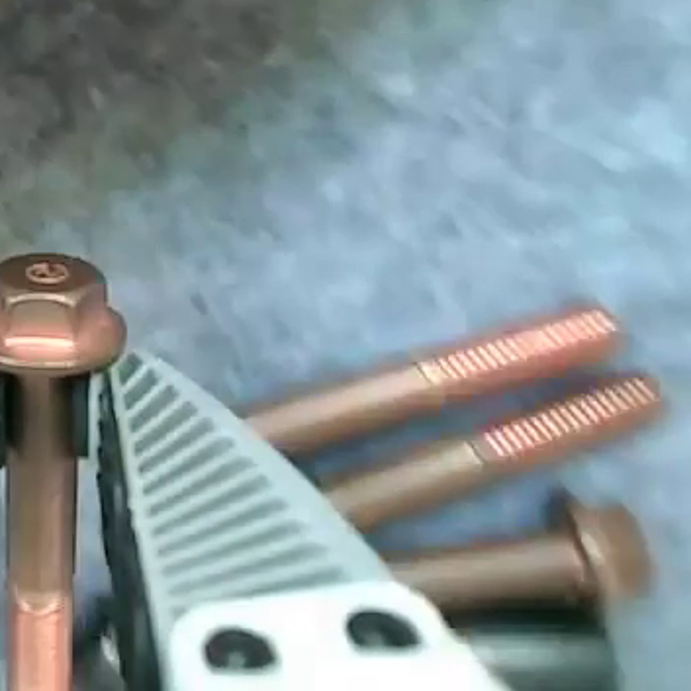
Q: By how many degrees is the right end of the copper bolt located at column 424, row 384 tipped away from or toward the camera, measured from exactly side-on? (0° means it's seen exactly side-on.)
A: 12 degrees away
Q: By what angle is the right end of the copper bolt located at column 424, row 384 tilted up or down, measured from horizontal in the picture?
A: 18 degrees up
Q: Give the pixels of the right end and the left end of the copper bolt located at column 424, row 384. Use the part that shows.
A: column 617, row 323 and column 253, row 438
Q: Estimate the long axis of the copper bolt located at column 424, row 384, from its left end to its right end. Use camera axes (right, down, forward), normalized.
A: [0.93, -0.34, 0.14]
